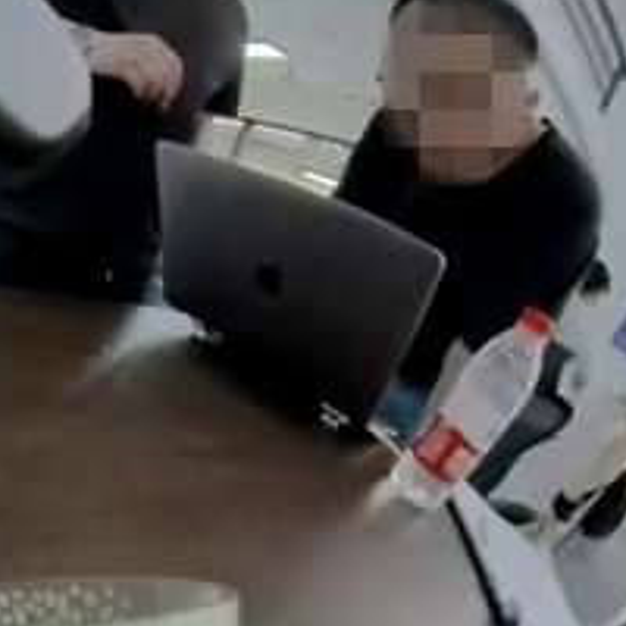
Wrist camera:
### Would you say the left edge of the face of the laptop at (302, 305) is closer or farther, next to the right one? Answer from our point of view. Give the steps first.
Normal (right, down, forward): (-0.55, 0.37, -0.74)
Result: Farther

